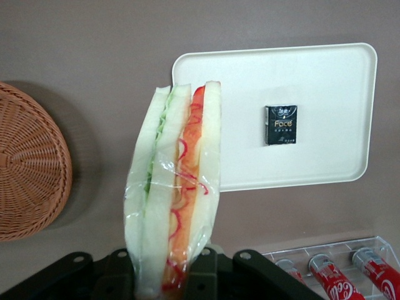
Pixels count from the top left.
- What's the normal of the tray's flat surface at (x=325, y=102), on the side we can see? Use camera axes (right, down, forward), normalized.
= (0.04, 0.22, -0.97)
